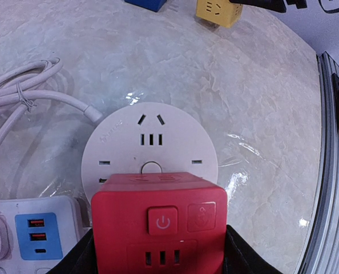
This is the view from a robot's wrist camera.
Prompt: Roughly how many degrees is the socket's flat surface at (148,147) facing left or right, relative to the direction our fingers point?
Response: 8° right

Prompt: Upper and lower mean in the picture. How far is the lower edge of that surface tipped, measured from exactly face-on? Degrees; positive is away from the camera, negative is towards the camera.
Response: -5

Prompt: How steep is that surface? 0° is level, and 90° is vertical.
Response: 16°

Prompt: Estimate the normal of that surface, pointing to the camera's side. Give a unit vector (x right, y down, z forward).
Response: [0.17, -0.13, -0.98]

